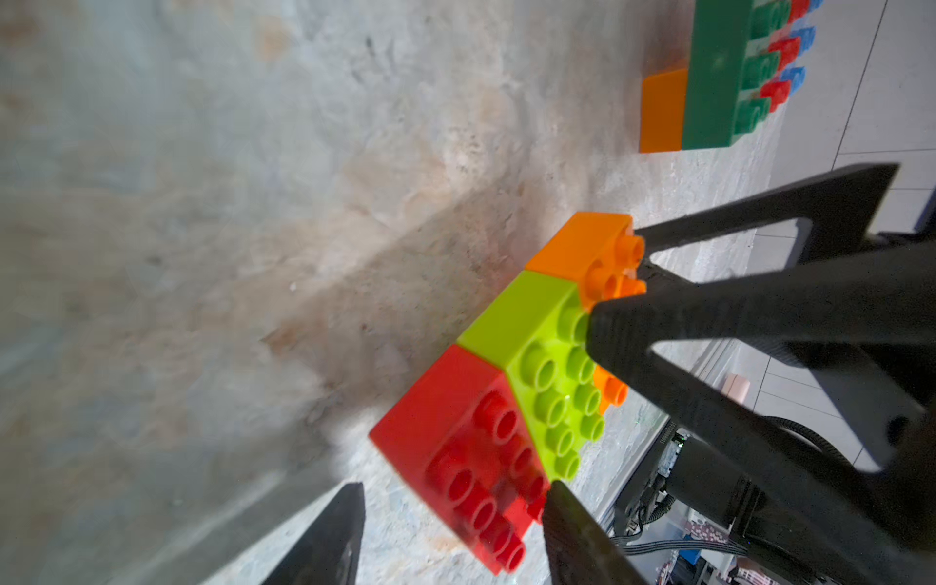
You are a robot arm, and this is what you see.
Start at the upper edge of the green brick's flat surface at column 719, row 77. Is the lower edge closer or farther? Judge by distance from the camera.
farther
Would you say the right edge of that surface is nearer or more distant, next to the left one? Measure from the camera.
nearer
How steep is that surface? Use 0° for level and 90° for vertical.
86°
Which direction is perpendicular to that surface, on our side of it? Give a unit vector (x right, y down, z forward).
(-0.66, 0.54, -0.53)
